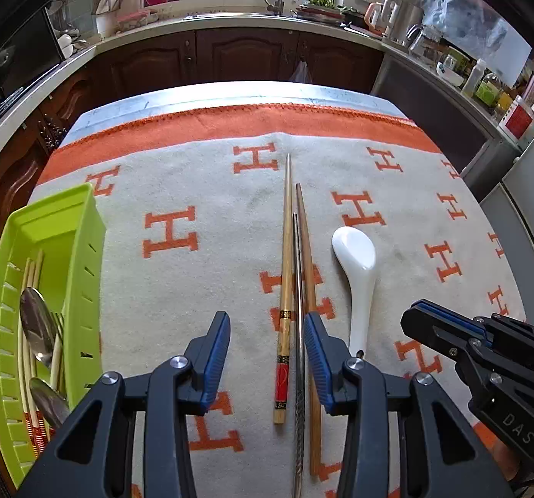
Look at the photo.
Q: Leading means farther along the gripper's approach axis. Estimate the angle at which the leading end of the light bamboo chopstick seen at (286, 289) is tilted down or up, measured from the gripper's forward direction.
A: 47° up
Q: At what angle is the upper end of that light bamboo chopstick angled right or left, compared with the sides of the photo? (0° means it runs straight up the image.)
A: 2° right
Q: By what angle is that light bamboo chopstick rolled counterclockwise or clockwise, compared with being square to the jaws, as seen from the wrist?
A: 5° clockwise
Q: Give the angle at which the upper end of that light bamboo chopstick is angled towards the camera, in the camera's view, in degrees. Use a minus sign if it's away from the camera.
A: -29
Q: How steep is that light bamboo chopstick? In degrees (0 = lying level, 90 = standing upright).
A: 0°
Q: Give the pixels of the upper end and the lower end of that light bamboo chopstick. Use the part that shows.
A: (287, 153) and (279, 424)
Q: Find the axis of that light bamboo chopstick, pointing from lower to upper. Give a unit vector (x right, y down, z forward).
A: (0.06, -0.86, 0.50)
